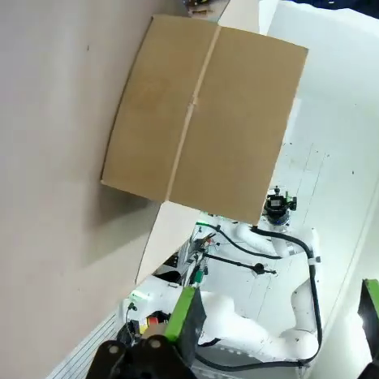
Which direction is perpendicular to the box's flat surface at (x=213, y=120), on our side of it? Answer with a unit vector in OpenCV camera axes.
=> [-0.22, 0.10, -0.97]
